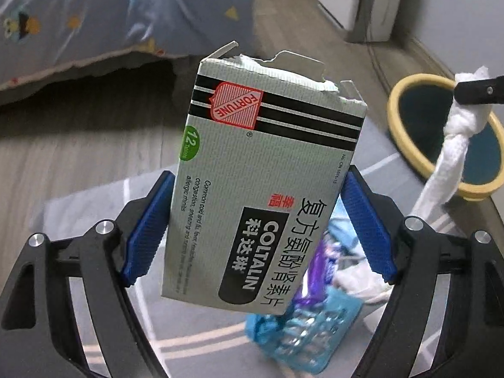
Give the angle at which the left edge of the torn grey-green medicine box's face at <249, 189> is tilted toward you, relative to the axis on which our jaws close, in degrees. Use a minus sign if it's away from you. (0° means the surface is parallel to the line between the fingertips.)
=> 6
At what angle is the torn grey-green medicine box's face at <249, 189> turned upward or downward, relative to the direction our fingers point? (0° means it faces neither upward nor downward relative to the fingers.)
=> 7° upward.
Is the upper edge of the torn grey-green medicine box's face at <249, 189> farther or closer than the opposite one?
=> Closer.
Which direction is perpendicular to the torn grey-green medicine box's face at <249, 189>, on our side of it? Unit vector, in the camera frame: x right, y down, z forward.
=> (0.09, 0.45, -0.89)
